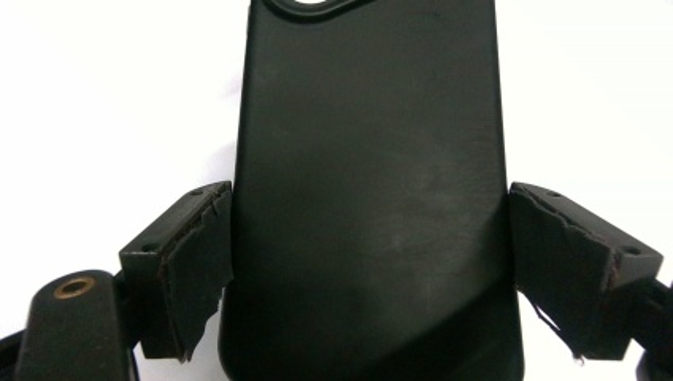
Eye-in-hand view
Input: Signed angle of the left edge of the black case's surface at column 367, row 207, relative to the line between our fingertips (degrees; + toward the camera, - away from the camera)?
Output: -3
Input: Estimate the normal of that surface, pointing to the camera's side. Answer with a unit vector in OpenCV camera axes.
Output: (-0.05, -0.17, -0.98)
